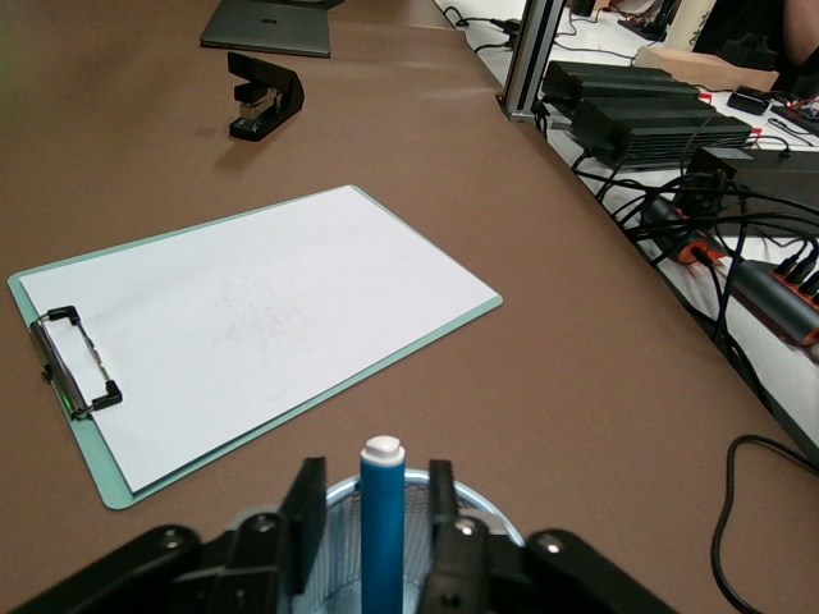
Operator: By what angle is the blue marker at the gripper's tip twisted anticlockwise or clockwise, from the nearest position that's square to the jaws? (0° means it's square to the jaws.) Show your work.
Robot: Ends: upper (384, 436); lower (381, 613)
Axis, lower to upper (right, down, forward): x=0.02, y=-1.00, z=0.03
Fingers: x=0.00, y=-0.11, z=0.99
Result: 2° clockwise.
